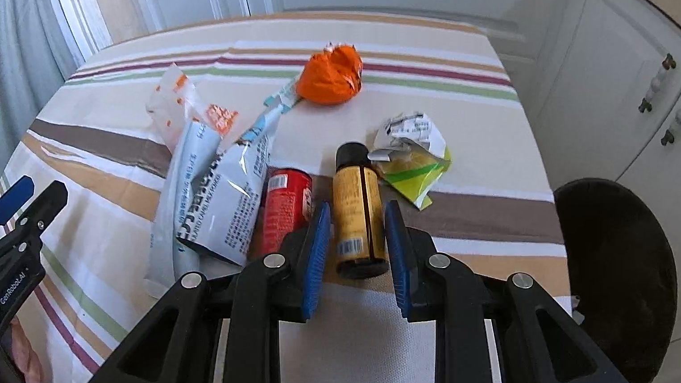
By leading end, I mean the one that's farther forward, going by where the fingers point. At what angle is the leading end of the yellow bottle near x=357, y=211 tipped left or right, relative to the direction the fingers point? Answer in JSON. {"direction": "left", "degrees": 5}
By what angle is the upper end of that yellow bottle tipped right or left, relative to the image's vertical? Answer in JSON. {"direction": "left", "degrees": 5}
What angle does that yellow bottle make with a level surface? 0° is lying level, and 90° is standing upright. 1°
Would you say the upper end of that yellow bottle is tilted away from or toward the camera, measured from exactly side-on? Away
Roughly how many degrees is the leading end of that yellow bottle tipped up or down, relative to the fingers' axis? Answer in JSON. {"direction": "up", "degrees": 32}
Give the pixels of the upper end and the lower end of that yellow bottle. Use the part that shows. x=351, y=141 and x=363, y=279
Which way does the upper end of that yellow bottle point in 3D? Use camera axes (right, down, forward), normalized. x=-0.04, y=-0.84, z=0.54
